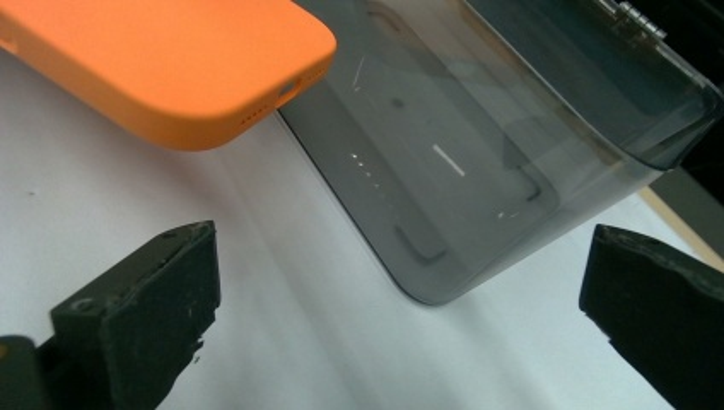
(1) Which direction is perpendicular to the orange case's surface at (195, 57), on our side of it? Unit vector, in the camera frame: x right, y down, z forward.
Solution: x=0.41, y=-0.57, z=-0.71
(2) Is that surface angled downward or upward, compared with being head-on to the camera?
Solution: Upward.
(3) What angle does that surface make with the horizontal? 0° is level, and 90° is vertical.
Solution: 3°.
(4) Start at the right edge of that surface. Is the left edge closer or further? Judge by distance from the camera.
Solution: Closer.
